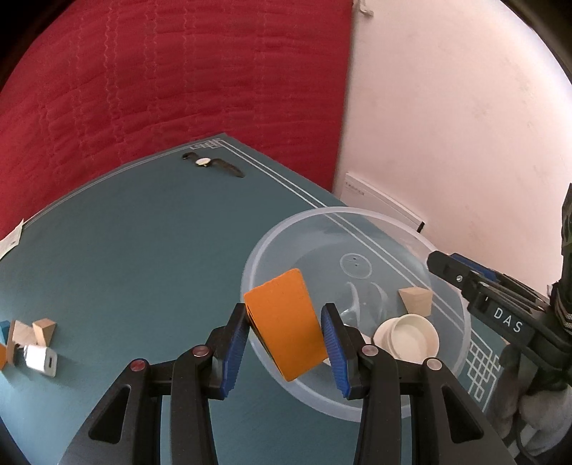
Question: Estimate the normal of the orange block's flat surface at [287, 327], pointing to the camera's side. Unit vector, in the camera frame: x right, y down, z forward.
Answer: [0.35, -0.01, -0.94]

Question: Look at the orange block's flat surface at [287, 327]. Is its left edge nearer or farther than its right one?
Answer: nearer

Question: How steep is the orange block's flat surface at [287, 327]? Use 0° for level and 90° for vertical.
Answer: 49°

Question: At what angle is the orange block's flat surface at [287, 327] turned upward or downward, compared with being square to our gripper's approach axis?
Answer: 11° upward

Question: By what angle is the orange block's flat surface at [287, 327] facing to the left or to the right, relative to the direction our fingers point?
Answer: 21° to the right

